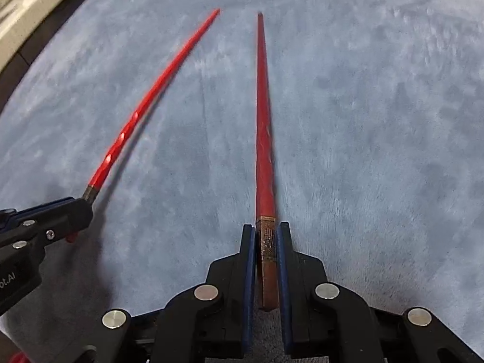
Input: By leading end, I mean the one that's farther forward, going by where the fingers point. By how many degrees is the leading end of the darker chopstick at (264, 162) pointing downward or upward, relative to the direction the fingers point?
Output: 34° up
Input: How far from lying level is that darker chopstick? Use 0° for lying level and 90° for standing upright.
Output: 11°
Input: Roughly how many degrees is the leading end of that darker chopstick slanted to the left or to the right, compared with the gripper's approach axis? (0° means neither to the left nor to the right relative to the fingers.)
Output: 2° left
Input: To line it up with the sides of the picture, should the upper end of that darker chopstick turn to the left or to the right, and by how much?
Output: turn it 2° right
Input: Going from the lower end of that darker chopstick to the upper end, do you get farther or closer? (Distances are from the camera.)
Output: farther
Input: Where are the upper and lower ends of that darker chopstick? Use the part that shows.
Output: (260, 13) and (269, 310)
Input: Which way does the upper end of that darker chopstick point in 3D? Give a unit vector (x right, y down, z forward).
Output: x=0.02, y=-0.80, z=0.60
